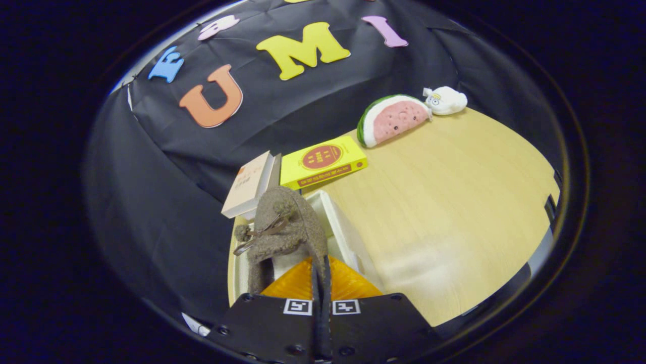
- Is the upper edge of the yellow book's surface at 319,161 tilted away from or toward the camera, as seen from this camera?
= away
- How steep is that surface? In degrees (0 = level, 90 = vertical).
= 8°
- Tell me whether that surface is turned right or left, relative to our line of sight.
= left
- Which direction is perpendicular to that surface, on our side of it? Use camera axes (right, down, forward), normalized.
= (-0.29, -0.65, -0.70)
